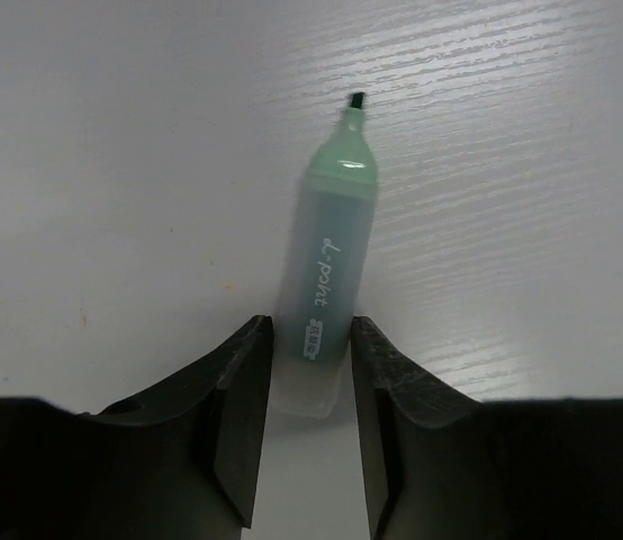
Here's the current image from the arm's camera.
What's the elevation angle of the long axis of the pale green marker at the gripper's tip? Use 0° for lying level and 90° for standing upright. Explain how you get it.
Ends: upper (360, 92); lower (296, 413)
Axis, lower to upper (right, down, forward): (0.19, -0.97, -0.14)
Up: (-0.07, 0.14, -0.99)
Result: 1 degree
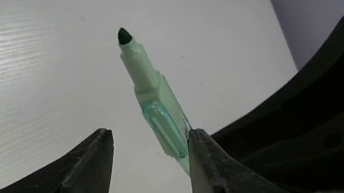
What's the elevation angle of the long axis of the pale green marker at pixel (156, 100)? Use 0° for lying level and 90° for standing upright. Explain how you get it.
Ends: upper (120, 28); lower (193, 172)
Axis, lower to upper (right, down, forward): (-0.37, -0.78, -0.51)
Up: (0.70, -0.24, -0.67)
Result: 16 degrees
